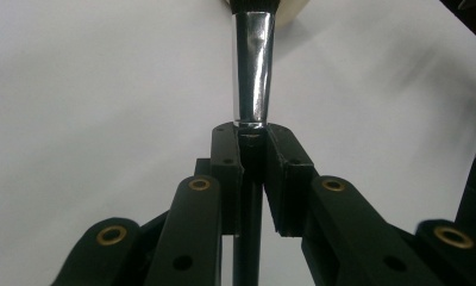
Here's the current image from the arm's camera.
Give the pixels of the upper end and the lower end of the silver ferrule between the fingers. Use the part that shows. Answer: x=254, y=12 and x=250, y=127
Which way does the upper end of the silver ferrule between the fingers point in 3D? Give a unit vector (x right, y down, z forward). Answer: (0.02, -0.96, -0.29)
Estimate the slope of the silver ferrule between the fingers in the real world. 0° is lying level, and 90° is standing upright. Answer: 36°.
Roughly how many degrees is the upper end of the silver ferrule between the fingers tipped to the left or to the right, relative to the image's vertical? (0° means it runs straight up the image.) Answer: Right by 2°.
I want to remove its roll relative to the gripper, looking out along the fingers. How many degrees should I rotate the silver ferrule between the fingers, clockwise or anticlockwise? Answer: 0°.
